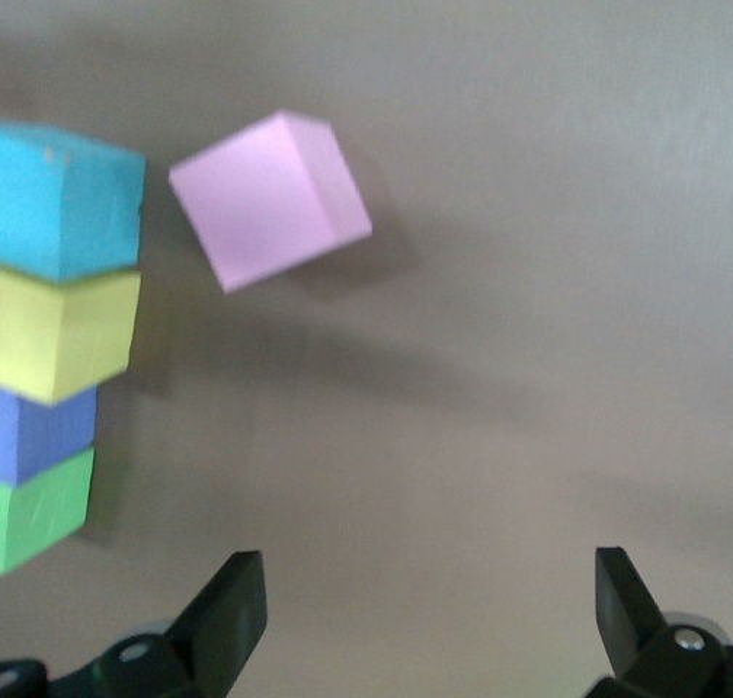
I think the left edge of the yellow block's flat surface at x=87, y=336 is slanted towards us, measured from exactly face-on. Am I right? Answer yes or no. yes
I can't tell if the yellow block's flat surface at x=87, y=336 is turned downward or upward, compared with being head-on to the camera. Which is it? downward
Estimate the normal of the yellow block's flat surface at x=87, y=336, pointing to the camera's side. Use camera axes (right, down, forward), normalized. [0.92, 0.33, -0.22]
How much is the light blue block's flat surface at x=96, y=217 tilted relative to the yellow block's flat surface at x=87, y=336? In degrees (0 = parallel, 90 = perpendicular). 2 deg
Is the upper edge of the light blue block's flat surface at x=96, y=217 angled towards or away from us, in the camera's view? towards us
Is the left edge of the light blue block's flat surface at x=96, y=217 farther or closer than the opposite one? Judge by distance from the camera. closer
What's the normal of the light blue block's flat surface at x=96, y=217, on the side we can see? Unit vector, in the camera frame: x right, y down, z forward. [0.93, 0.31, -0.21]
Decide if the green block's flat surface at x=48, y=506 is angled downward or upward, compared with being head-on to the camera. downward
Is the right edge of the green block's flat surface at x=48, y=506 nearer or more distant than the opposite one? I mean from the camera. more distant
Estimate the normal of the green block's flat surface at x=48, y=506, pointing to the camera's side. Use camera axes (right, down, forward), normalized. [0.92, 0.31, -0.25]
